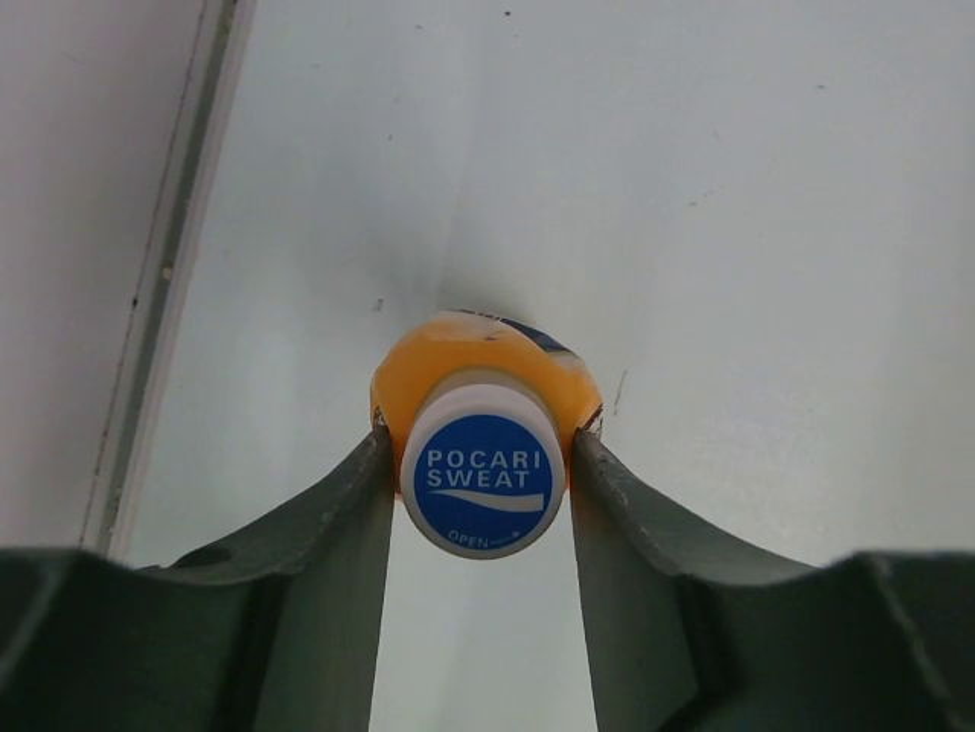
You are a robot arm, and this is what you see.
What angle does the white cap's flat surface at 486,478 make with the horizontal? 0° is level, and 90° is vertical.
7°
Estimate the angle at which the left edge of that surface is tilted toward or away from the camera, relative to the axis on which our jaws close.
0°
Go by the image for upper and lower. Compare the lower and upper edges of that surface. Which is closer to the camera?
Upper
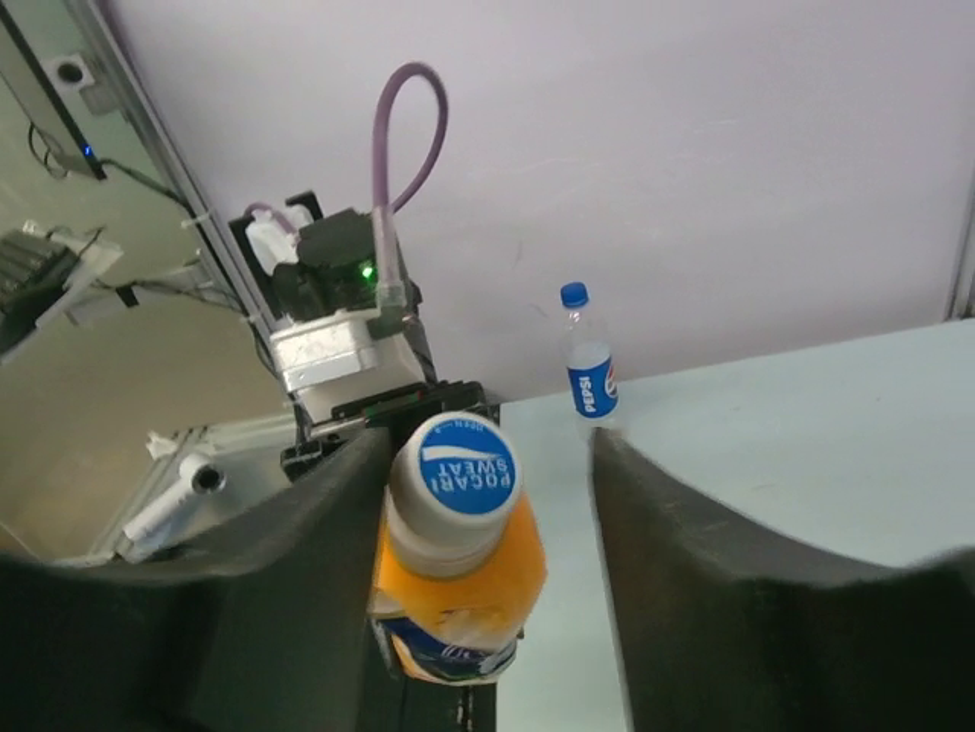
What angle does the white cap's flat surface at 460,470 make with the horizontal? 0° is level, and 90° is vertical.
42°
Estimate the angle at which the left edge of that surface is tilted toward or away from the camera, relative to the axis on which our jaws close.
Toward by 23°
